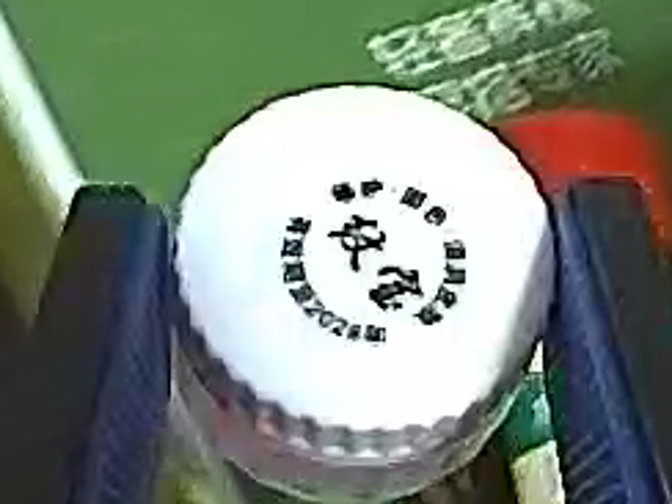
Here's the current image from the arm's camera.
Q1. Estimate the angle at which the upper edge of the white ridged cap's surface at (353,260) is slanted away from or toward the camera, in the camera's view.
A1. 24° away from the camera

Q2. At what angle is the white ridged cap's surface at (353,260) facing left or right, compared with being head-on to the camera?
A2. 6° right

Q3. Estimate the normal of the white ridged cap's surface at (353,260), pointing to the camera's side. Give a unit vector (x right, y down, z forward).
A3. (0.09, -0.40, -0.91)

